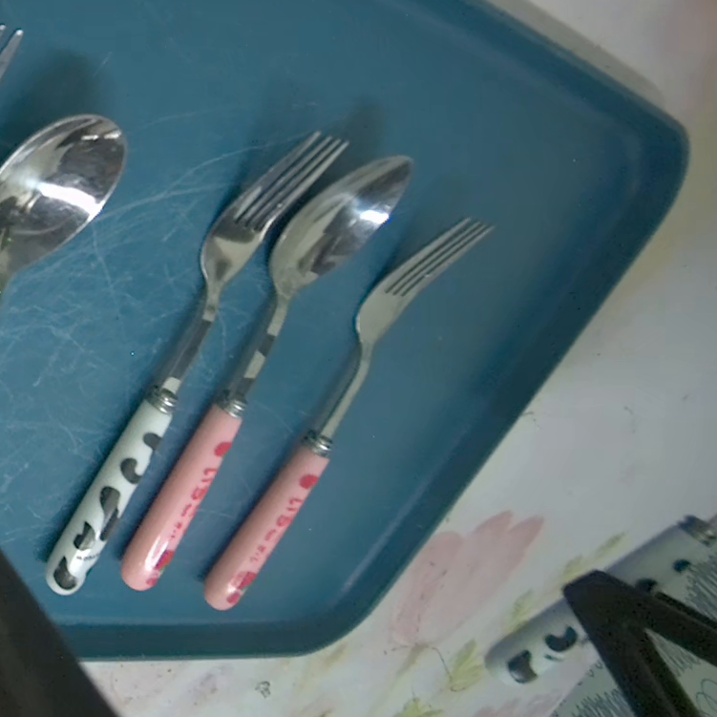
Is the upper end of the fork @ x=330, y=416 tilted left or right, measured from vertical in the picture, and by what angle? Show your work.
Ends: upper x=447, y=209; lower x=218, y=612
Result: 30° right

